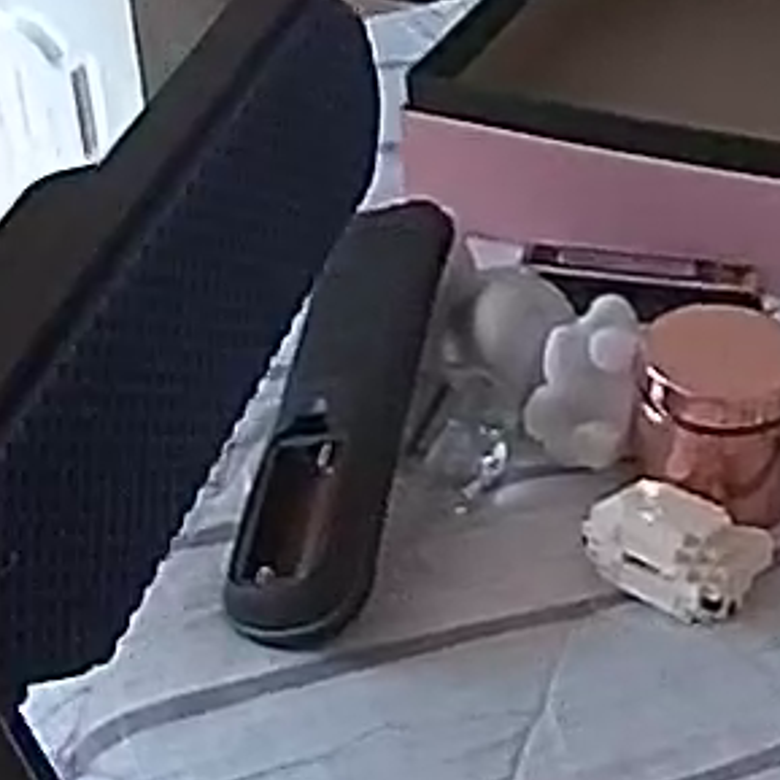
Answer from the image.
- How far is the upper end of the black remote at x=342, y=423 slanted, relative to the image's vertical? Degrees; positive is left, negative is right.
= -17
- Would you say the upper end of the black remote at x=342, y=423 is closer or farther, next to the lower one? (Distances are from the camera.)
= Farther
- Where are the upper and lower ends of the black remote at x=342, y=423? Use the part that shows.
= x=414, y=197 and x=277, y=648
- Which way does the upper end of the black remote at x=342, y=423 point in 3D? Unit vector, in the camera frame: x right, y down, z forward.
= x=0.26, y=-0.79, z=0.55
